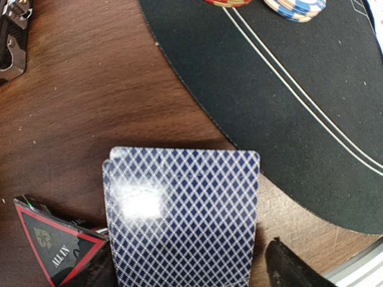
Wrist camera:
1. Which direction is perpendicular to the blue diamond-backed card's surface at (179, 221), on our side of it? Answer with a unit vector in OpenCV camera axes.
(0.10, -0.06, -0.99)
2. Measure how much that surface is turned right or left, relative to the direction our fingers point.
10 degrees right
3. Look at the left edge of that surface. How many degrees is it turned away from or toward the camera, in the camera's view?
2 degrees toward
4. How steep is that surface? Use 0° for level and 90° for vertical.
5 degrees
